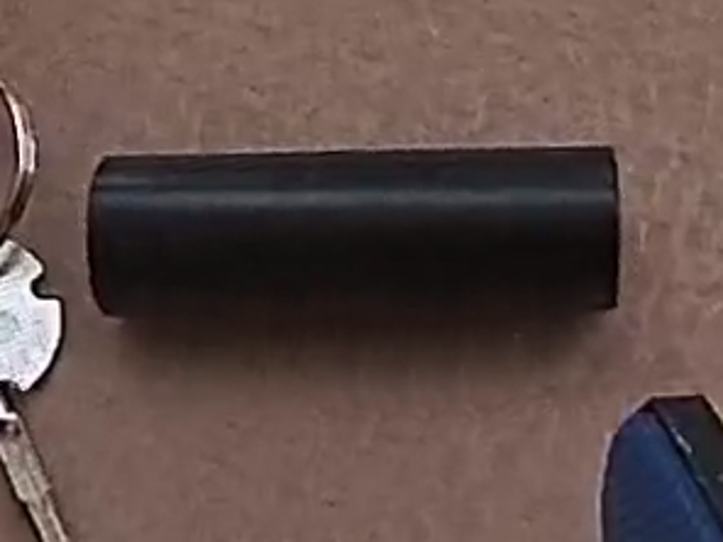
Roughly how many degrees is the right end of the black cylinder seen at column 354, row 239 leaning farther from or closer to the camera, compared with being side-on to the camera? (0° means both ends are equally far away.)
6 degrees closer to the camera
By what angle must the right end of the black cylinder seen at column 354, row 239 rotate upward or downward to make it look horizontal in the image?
turn it 3 degrees downward
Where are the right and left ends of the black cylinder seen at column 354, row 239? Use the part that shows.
column 623, row 224 and column 85, row 249
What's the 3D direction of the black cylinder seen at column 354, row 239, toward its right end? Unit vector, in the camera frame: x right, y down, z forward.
(0.99, -0.04, -0.09)
